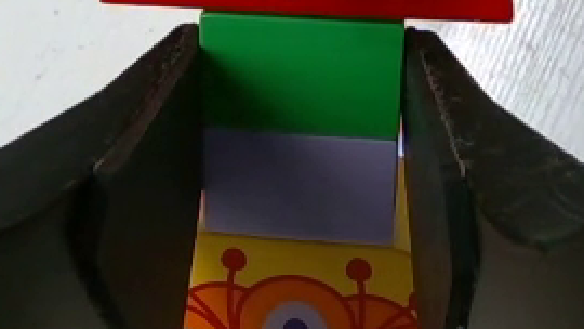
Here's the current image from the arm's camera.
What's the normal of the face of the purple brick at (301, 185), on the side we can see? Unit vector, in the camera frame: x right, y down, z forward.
[-0.11, 0.42, -0.90]
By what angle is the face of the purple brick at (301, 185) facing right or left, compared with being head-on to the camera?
6 degrees left
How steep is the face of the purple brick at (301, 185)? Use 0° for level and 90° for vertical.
29 degrees
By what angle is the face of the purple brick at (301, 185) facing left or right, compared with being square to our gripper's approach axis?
4 degrees left
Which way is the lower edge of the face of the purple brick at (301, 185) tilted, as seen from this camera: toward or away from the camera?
Away from the camera
